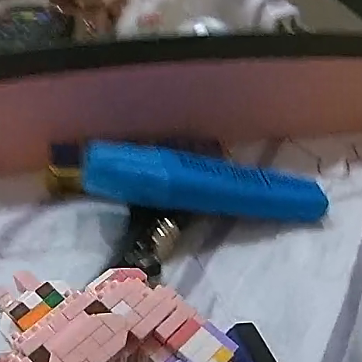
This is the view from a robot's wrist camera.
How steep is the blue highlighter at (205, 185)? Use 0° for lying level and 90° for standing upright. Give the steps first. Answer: Ends: right (328, 207); left (82, 166)
Axis, left to right (right, down, forward): x=0.94, y=0.15, z=0.31
Up: x=0.11, y=-0.75, z=-0.65
Result: 12 deg
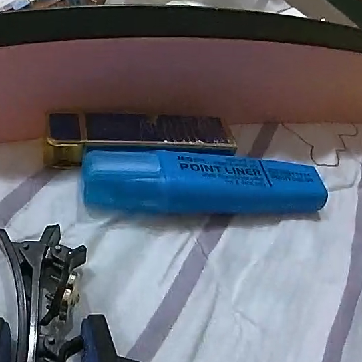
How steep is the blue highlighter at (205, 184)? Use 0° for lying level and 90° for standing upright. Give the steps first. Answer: Ends: right (327, 191); left (81, 179)
Axis, left to right (right, down, forward): x=0.95, y=0.03, z=0.31
Up: x=0.22, y=-0.69, z=-0.69
Result: 1 deg
